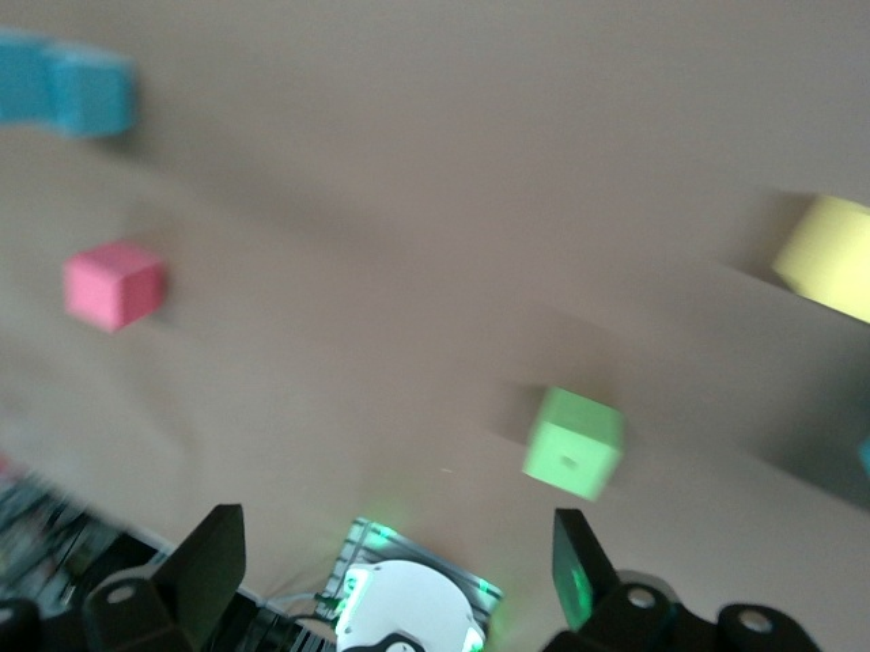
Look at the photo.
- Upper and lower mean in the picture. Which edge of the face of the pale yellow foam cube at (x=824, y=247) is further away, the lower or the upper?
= Upper.
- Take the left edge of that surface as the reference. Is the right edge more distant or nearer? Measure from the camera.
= Nearer.
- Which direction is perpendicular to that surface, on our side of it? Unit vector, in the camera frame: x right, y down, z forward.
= [-0.91, -0.40, 0.11]
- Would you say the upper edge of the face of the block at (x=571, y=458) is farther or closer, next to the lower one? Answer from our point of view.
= Closer.
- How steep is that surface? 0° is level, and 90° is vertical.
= 1 deg.
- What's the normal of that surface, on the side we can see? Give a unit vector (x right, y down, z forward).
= [-0.31, 0.40, -0.86]
